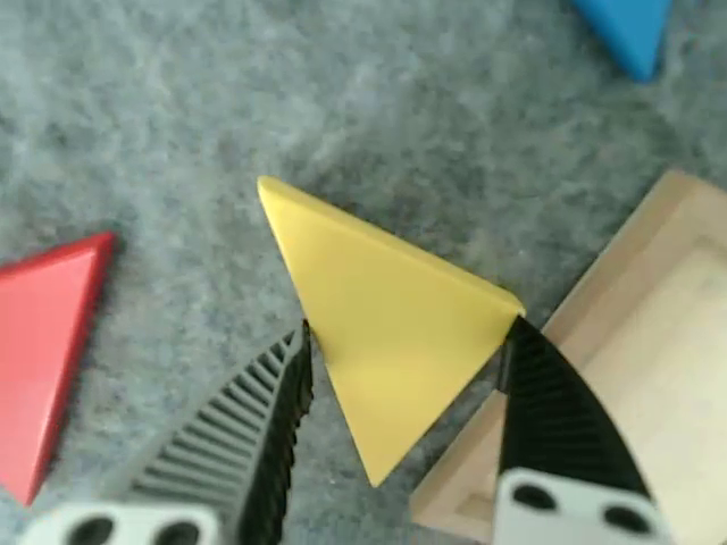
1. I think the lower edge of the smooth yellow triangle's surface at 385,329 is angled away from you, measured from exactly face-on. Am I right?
yes
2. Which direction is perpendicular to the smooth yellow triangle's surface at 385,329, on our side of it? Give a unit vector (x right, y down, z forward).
[-0.02, 0.52, -0.86]
